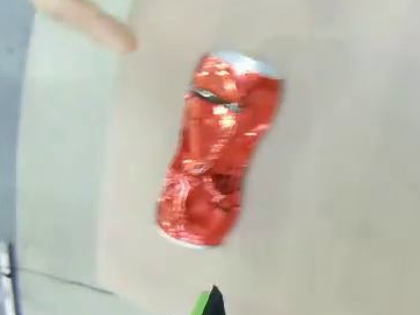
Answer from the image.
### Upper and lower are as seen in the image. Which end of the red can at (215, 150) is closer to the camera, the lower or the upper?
the upper end

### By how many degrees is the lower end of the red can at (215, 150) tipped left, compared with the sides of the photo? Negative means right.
16

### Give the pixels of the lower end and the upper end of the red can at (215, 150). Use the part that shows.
(189, 245) and (245, 56)

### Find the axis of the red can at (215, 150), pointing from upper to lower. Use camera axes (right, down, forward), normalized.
[-0.26, 0.92, 0.30]

